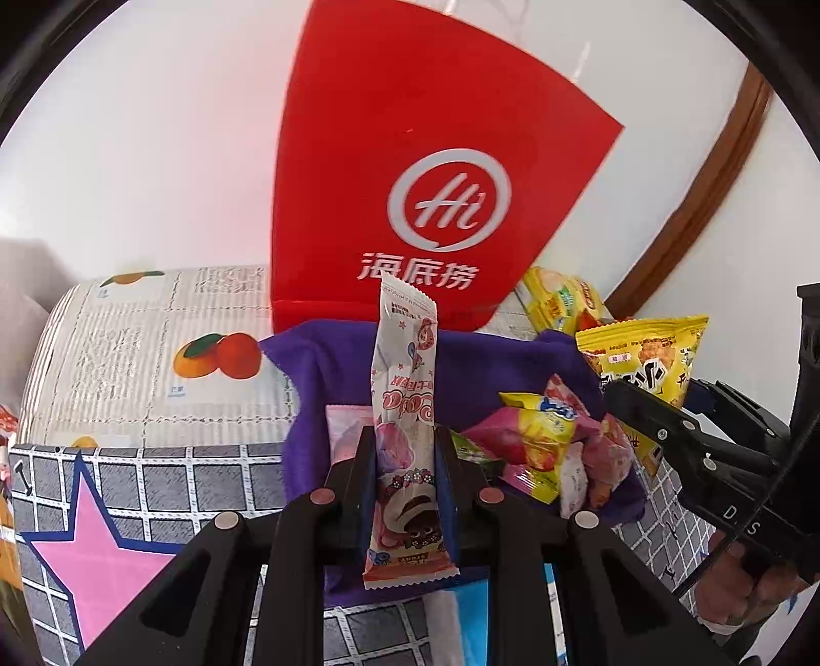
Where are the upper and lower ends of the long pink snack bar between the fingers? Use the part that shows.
x=404, y=272 and x=406, y=589
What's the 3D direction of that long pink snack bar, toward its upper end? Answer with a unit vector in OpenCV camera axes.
[-0.01, -0.95, 0.30]
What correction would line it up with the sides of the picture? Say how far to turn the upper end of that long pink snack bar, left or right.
0°.
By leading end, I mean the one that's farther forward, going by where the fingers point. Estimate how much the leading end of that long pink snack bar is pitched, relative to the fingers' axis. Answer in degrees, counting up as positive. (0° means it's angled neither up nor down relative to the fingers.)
61
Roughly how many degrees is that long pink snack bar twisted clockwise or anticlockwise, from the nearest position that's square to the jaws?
1° anticlockwise.
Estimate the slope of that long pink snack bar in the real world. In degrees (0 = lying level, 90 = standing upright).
24°.
